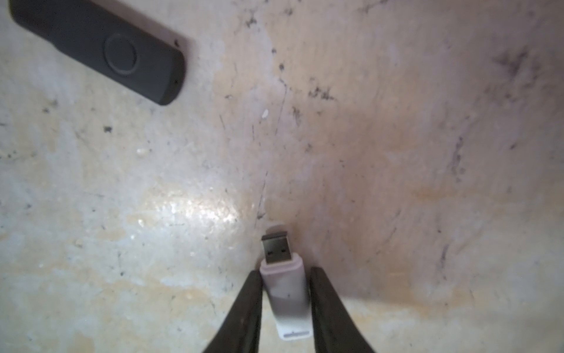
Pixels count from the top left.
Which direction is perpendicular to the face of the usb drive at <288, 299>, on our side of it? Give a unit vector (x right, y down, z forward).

[0.01, 0.28, -0.96]

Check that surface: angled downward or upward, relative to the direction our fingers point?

Upward

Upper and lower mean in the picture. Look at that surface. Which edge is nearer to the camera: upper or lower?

The upper edge

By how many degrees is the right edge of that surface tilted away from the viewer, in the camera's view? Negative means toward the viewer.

3

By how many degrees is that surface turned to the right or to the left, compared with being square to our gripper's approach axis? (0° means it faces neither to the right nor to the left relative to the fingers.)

1° to the right

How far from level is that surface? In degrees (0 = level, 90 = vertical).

2°

